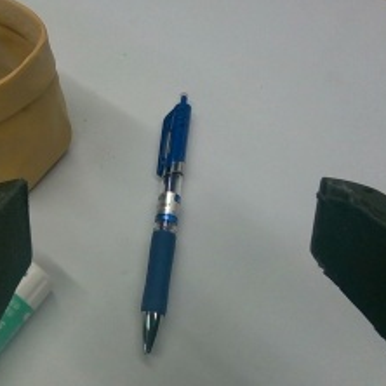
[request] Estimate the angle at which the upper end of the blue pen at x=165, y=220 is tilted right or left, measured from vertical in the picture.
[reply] right by 7°
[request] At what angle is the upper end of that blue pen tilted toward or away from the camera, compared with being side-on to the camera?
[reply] away from the camera by 32°
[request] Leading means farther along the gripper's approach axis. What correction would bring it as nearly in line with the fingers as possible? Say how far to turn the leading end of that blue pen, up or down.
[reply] turn it down by 38°
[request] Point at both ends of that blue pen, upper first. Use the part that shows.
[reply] x=179, y=95 and x=149, y=352
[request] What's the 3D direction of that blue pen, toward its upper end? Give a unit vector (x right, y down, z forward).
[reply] x=0.06, y=-0.84, z=0.54
